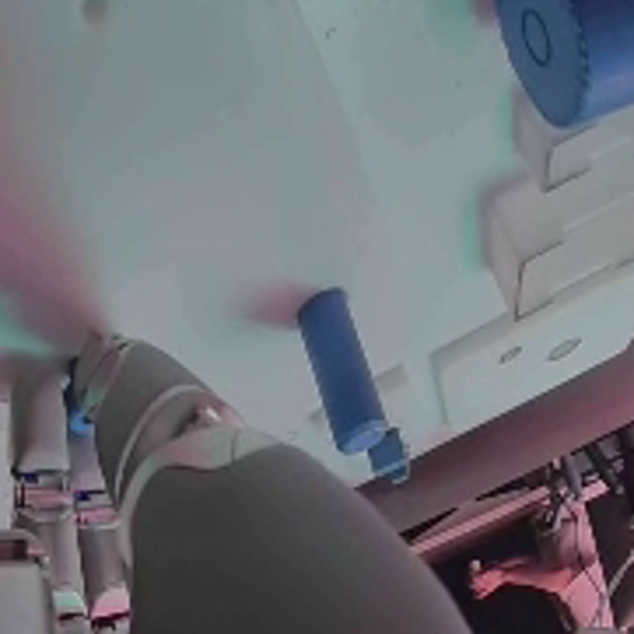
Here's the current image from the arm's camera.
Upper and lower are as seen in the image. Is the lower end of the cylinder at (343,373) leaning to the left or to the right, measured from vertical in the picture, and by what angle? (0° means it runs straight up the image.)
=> Right by 18 deg
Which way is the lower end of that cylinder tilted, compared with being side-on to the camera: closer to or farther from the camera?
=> Closer
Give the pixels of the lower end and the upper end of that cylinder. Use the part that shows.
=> (366,451) and (317,295)
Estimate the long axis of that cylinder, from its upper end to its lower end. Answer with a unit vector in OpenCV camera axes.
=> (0.32, 0.78, -0.53)
